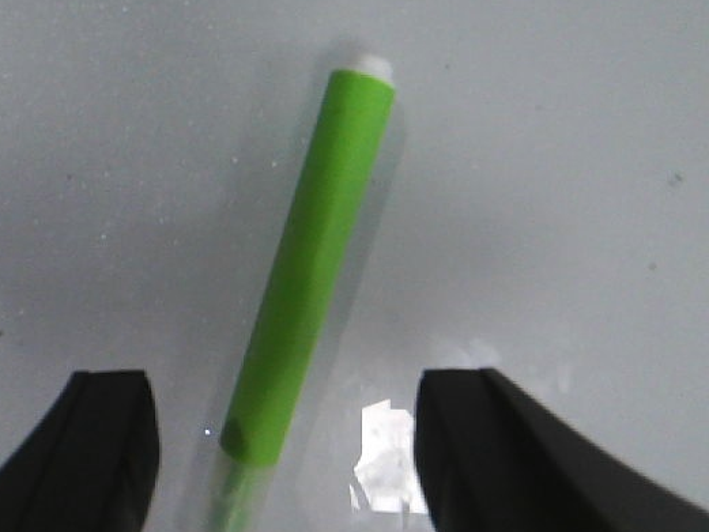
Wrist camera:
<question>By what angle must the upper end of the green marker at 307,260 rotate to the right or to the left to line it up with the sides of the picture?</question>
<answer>Turn it 17 deg to the left.</answer>
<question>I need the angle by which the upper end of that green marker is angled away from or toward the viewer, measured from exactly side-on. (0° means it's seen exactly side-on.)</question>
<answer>7 deg toward the viewer.</answer>
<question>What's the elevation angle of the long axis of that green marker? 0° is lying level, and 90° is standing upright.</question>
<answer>3 deg.</answer>
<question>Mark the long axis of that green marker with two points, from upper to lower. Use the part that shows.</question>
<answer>371,55 and 244,465</answer>
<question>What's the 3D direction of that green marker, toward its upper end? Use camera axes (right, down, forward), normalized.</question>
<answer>(0.30, -0.95, -0.10)</answer>
